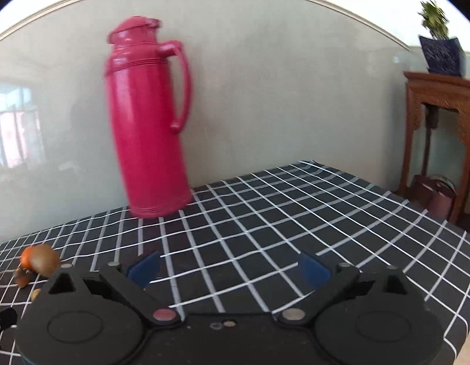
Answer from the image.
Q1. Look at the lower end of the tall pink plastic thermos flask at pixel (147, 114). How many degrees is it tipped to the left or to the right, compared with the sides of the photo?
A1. right by 5 degrees

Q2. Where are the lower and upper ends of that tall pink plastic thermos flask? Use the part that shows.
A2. (162, 216) and (144, 14)

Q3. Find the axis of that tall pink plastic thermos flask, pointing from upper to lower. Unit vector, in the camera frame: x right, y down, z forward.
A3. [0.06, 0.96, 0.29]

